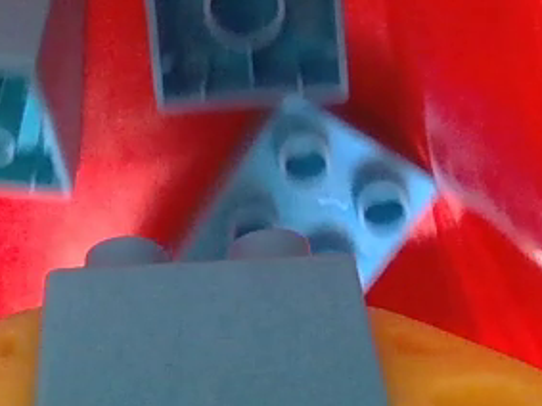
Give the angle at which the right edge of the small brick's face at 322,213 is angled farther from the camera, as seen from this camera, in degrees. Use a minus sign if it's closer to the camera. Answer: 4
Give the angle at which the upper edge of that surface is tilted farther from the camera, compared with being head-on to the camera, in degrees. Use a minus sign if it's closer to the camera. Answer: -21
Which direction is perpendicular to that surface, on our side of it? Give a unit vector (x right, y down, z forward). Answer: (0.00, 0.35, -0.94)
